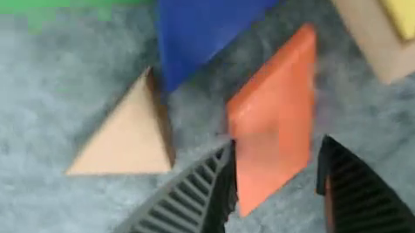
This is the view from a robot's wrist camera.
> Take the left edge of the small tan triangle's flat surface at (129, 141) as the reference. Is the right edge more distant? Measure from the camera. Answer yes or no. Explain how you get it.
Normal (right, down, forward): (-0.13, 0.52, -0.84)
Result: no
